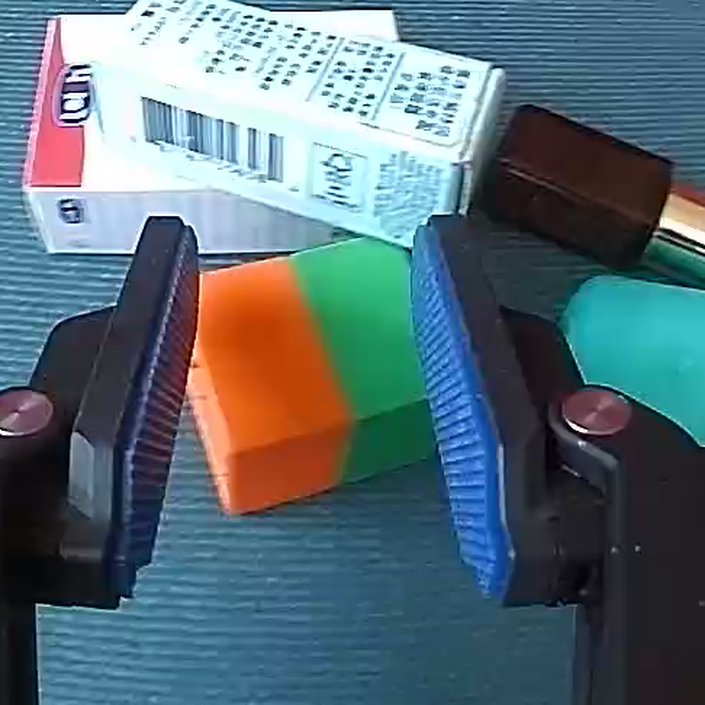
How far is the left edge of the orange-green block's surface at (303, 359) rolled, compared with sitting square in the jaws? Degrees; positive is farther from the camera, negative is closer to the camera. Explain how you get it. Normal (right, down, forward): [0.07, -0.39, -0.92]
Line between the fingertips: [1.00, -0.01, 0.08]
Result: 0
